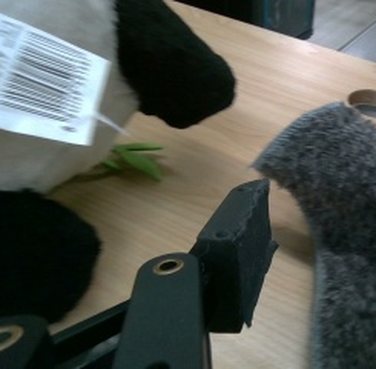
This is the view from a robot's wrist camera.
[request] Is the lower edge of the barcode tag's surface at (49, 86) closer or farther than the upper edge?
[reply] Closer.
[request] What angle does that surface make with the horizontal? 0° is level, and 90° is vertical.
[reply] 52 deg.
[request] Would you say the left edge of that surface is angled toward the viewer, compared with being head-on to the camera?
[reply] Yes.
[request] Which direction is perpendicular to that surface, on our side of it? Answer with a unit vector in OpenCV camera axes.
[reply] [0.55, -0.19, -0.82]
